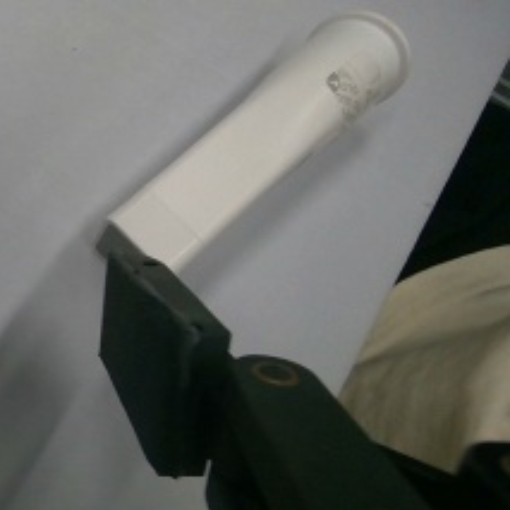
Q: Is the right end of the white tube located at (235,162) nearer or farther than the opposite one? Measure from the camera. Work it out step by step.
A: Ends: right (394,26); left (113,266)
Axis, left to right (right, down, forward): x=0.64, y=-0.62, z=0.46
Result: farther
